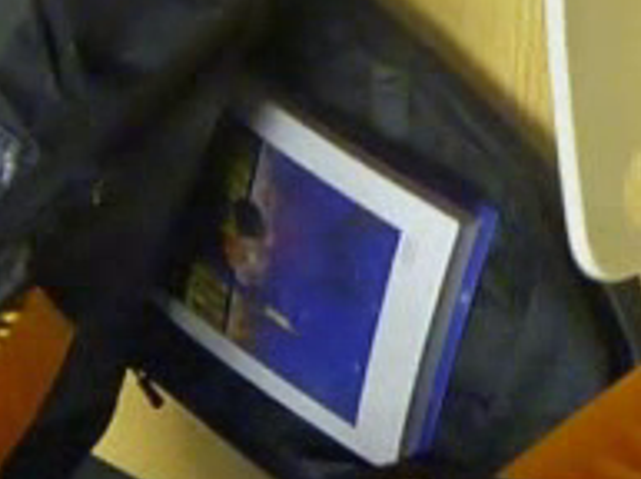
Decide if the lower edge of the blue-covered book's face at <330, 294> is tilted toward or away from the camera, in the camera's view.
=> away
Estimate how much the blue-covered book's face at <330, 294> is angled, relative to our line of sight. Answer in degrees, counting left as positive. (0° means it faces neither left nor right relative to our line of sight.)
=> 43
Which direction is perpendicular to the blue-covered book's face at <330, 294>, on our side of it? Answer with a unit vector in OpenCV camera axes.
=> [-0.65, 0.29, -0.71]
